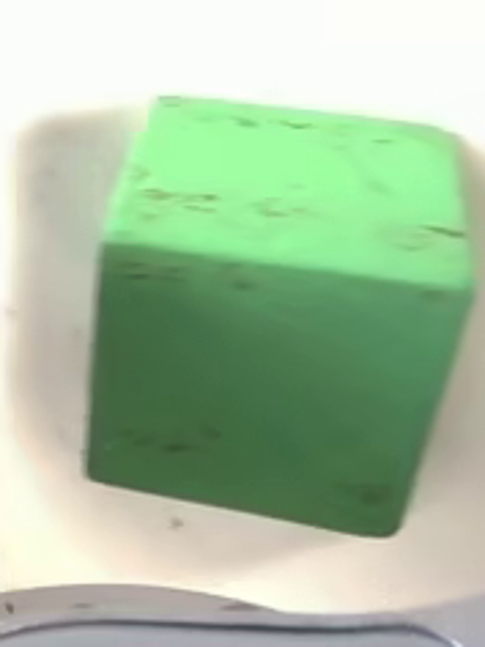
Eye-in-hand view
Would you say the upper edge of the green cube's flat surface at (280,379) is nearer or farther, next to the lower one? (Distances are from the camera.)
nearer
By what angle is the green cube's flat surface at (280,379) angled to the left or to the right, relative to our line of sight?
to the left by 3°
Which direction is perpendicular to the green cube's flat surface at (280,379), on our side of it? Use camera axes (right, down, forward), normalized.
x=-0.07, y=0.53, z=-0.84
